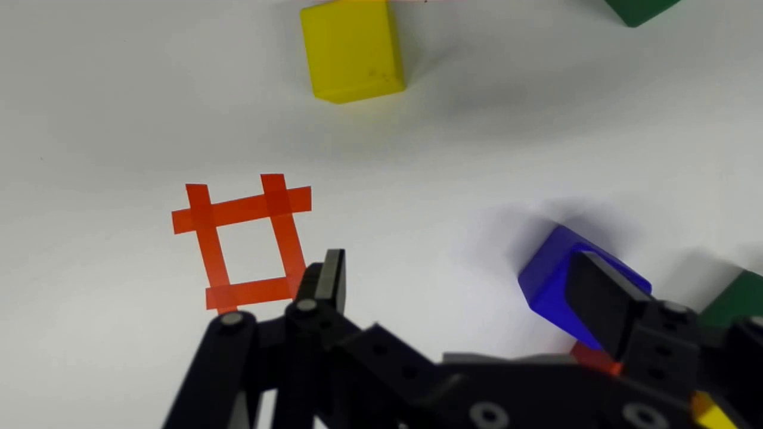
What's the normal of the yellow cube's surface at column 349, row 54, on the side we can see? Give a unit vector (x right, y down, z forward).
[-0.15, 0.20, -0.97]
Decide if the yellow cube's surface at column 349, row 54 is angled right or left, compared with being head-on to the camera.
Left
